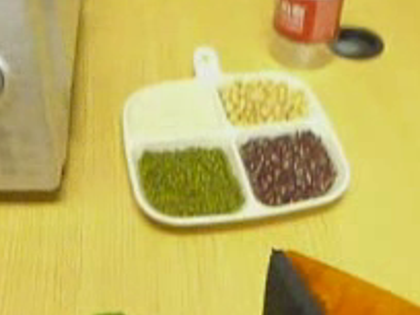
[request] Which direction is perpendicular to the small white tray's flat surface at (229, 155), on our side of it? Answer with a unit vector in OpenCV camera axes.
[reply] x=0.04, y=-0.64, z=-0.77
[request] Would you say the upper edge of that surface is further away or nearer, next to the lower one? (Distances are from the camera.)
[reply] further away
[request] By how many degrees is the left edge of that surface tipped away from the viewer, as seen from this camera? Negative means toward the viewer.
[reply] -4
